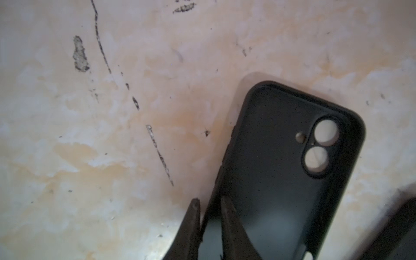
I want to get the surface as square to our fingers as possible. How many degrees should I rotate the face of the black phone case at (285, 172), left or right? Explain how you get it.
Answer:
Normal (right, down, forward): [-0.03, 0.05, -1.00]
Fingers: [0.01, -0.47, 0.88]
Result: Turn it right by 1°
